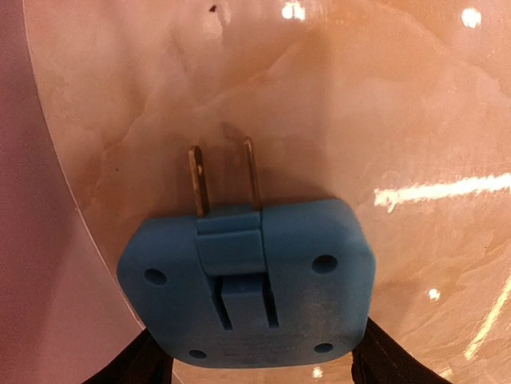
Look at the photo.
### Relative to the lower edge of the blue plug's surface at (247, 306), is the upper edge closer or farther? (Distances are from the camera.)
closer

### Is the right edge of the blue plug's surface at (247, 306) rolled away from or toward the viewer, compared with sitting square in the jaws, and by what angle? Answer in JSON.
{"direction": "toward", "degrees": 2}

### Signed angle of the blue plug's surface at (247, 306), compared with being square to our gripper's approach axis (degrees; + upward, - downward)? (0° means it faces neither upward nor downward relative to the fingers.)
0

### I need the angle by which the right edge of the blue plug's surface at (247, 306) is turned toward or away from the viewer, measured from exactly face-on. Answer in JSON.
{"direction": "toward", "degrees": 5}

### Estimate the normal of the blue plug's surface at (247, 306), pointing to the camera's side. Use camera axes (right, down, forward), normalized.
x=-0.04, y=0.44, z=-0.90

